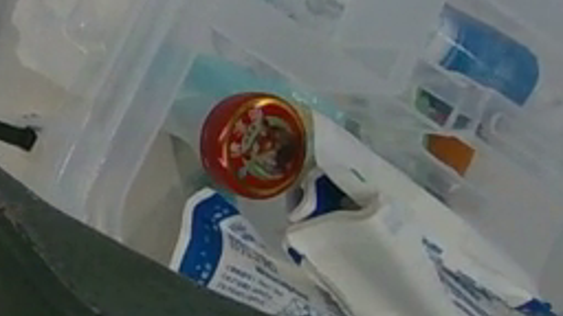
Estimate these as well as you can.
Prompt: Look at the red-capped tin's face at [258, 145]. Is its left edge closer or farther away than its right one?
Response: Closer.

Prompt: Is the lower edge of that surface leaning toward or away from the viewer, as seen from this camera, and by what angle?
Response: Away by 4°.

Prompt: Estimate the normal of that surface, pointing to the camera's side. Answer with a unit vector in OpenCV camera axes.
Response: (0.56, 0.07, -0.83)

